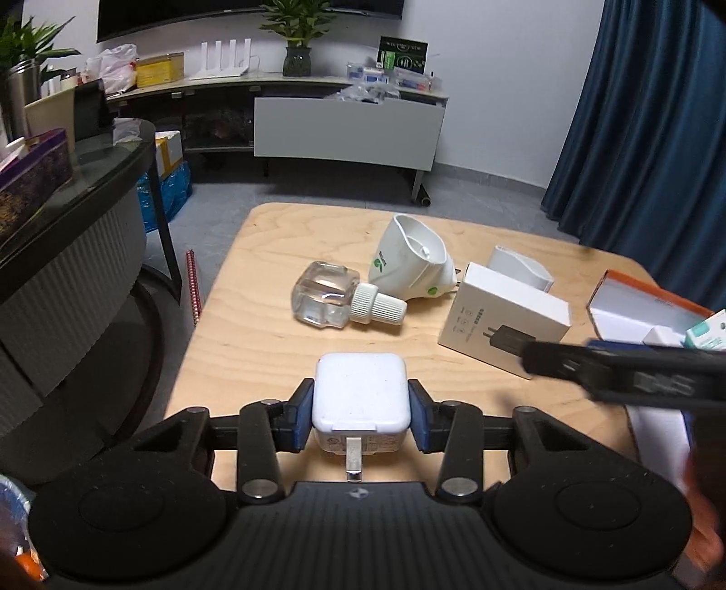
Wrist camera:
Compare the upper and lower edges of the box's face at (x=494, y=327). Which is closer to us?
Upper
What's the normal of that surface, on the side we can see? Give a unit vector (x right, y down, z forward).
[-0.41, 0.56, -0.72]
